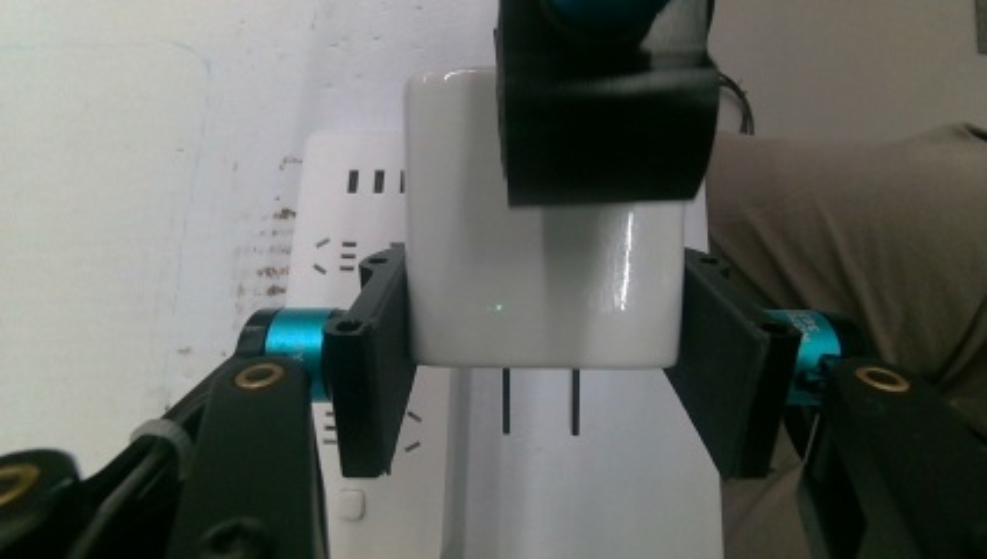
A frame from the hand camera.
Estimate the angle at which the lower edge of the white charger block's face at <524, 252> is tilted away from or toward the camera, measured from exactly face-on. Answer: 4 deg away from the camera
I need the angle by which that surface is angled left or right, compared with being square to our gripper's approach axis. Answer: 4 deg left
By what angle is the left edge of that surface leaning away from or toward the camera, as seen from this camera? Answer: 1 deg away from the camera
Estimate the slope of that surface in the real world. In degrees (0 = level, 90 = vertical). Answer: 18 deg
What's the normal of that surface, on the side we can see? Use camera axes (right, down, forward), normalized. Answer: x=-0.08, y=0.12, z=-0.99
